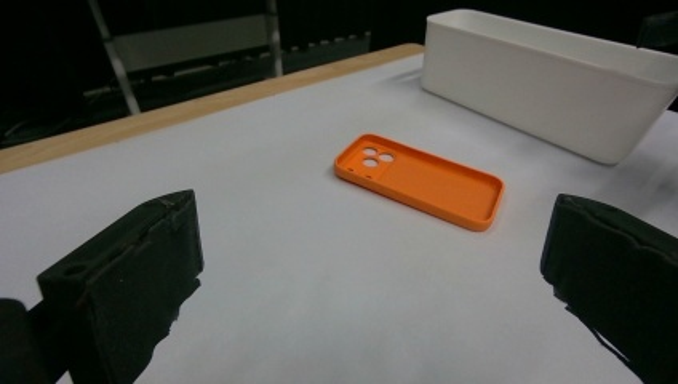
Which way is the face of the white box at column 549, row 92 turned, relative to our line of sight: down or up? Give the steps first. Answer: Normal (right, down, forward): x=-0.75, y=0.44, z=-0.50
Result: Down
